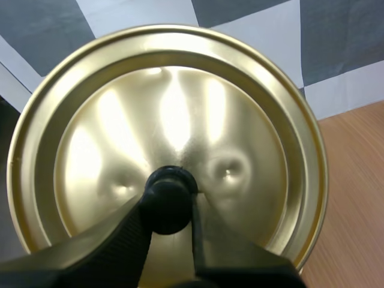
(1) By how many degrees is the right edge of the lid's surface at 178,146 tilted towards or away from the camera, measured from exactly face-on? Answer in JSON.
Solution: {"direction": "towards", "degrees": 5}
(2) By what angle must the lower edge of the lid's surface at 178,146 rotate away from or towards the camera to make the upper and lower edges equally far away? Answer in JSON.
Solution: {"turn": "towards", "degrees": 2}
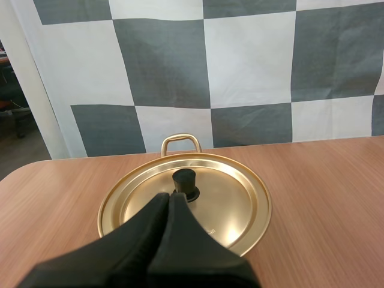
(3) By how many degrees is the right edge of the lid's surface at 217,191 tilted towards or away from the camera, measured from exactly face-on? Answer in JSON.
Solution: {"direction": "towards", "degrees": 1}
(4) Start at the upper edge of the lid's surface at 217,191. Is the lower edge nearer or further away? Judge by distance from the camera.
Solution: nearer
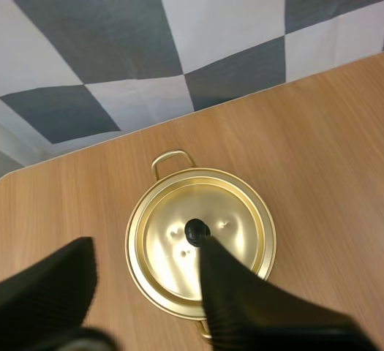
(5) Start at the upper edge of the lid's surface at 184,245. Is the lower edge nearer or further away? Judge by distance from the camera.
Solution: nearer
